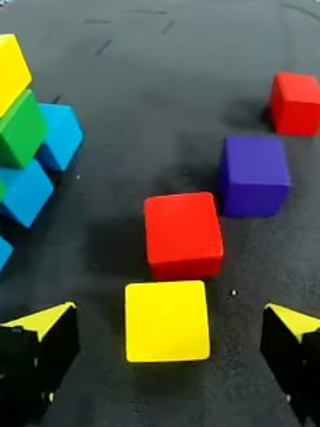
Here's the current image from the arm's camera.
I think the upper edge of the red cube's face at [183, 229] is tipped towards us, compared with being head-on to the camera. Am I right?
No.
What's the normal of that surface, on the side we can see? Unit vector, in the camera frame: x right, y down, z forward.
(-0.07, -0.46, -0.88)
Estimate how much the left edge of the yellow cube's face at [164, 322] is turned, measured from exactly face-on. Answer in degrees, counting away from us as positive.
2
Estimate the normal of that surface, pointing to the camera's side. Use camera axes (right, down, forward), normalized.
(-0.05, -0.46, -0.89)
